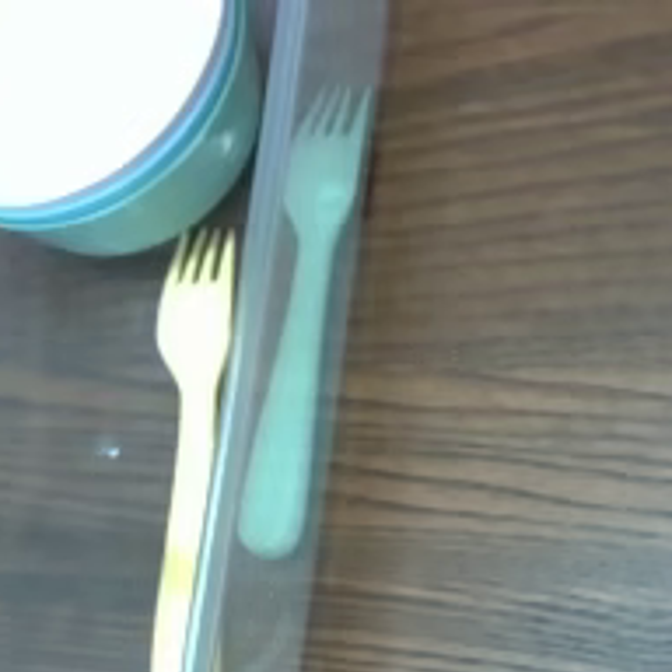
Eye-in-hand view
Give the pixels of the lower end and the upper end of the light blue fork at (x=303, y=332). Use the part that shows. (x=270, y=559) and (x=340, y=86)
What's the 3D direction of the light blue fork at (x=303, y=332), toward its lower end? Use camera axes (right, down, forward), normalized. (-0.15, 0.94, -0.32)
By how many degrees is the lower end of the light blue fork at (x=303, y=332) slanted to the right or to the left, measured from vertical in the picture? to the left by 8°
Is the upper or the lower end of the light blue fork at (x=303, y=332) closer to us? the lower end
